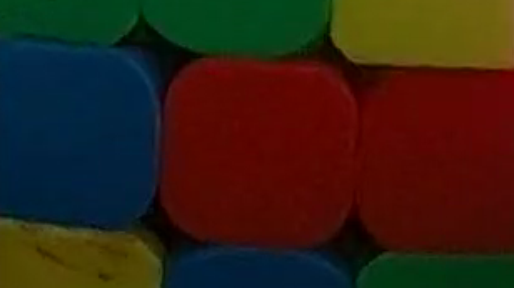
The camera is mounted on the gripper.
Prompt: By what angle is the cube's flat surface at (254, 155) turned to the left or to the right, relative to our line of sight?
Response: Left by 4 degrees

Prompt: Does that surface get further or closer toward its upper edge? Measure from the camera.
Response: Closer

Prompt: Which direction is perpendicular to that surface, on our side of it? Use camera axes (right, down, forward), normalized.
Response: (-0.07, 0.22, -0.97)

